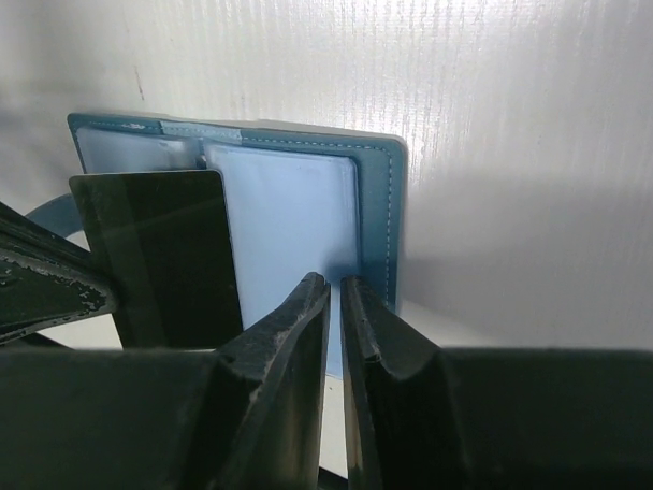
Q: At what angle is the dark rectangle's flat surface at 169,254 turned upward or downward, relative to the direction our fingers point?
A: 26 degrees up
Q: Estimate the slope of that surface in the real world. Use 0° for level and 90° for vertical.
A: 35 degrees
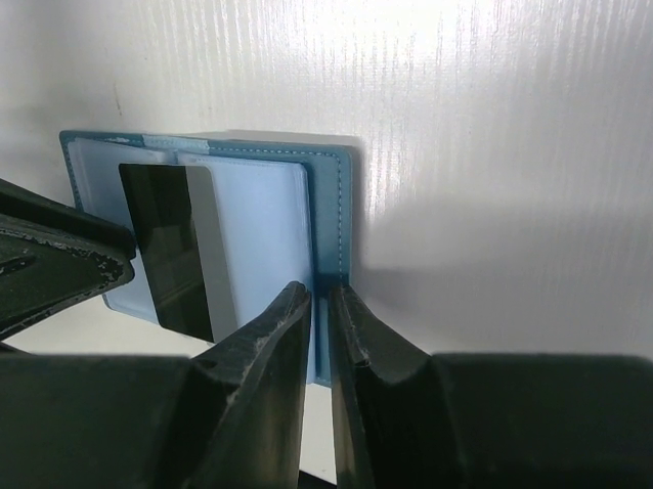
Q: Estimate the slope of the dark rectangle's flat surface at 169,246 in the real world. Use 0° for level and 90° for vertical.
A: 0 degrees
